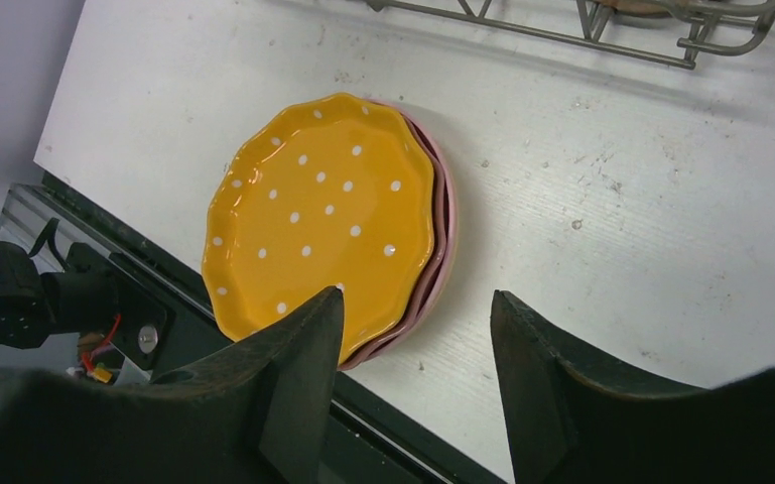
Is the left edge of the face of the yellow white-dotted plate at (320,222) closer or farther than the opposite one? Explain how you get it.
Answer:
Normal (right, down, forward): [-0.48, -0.21, -0.85]
Result: farther
